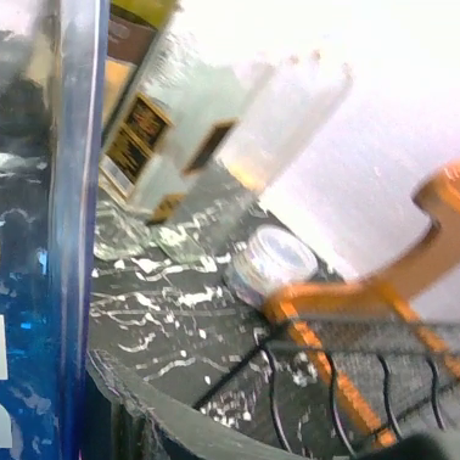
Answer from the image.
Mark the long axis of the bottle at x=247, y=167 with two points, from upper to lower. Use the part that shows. x=332, y=56 and x=176, y=261
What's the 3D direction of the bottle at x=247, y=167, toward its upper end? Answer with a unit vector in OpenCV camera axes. (0.52, -0.69, -0.51)
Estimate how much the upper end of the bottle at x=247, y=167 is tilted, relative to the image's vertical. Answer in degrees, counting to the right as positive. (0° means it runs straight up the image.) 37
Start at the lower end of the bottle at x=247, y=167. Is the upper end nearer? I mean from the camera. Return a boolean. True
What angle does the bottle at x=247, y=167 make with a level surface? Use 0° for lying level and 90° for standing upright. 86°
